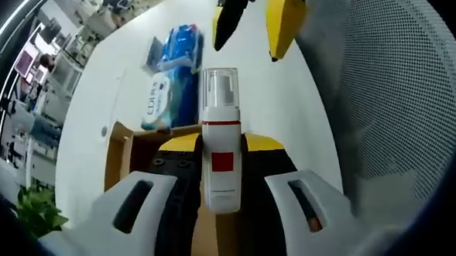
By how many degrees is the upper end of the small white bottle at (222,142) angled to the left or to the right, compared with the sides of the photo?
0 degrees
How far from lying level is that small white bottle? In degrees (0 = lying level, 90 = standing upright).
14 degrees
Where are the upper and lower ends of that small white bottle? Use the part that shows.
(222,68) and (221,213)
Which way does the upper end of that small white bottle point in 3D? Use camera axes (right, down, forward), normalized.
[-0.01, -1.00, 0.03]
